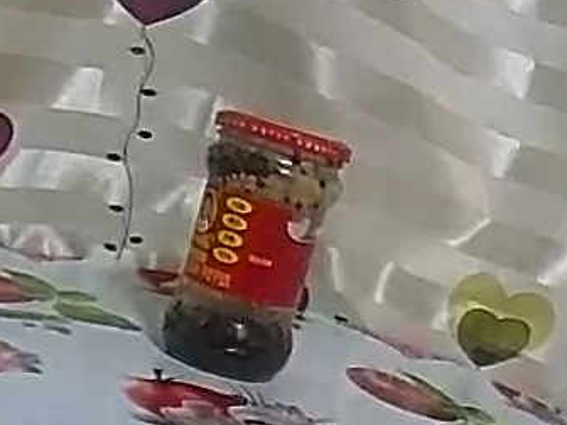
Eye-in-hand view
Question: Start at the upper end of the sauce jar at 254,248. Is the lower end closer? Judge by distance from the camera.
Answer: Nope

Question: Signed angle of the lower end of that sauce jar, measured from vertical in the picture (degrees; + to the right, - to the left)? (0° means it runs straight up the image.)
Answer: -13

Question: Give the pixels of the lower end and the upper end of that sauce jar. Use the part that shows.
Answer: 223,376 and 284,122

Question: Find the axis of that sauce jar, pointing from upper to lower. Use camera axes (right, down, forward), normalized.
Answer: (-0.25, 0.96, 0.12)

